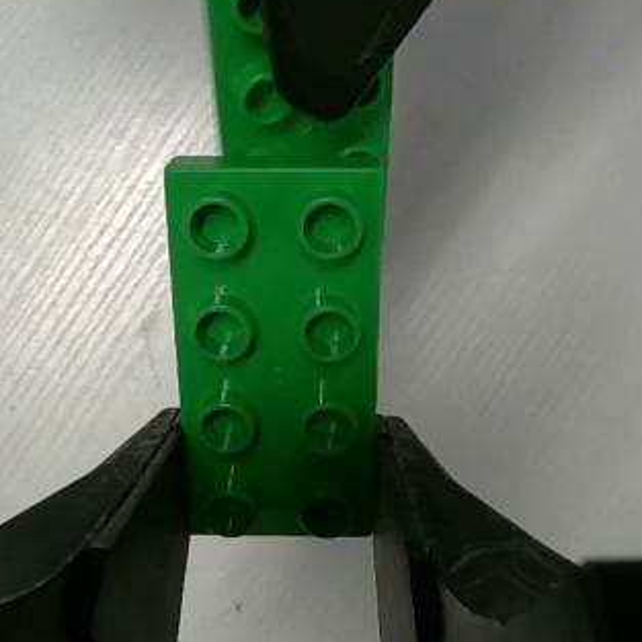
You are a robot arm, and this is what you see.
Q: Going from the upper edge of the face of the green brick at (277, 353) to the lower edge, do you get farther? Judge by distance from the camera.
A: yep
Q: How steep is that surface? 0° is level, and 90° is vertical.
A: 16 degrees
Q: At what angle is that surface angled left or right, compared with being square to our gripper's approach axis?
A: 1 degree right
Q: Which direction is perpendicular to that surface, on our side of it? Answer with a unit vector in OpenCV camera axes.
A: [0.02, 0.28, -0.96]
